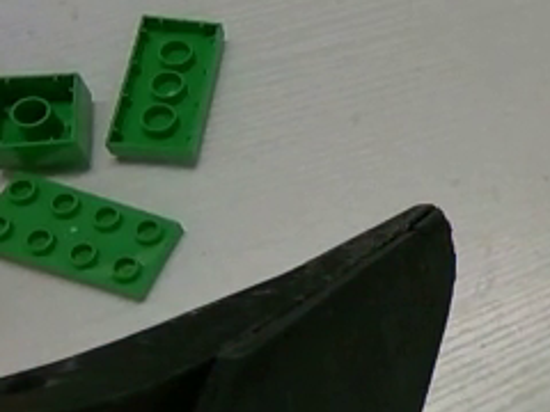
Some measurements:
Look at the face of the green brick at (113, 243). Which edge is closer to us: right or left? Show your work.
Normal (right, down, forward): x=-0.12, y=-0.34, z=-0.93
Result: Right.

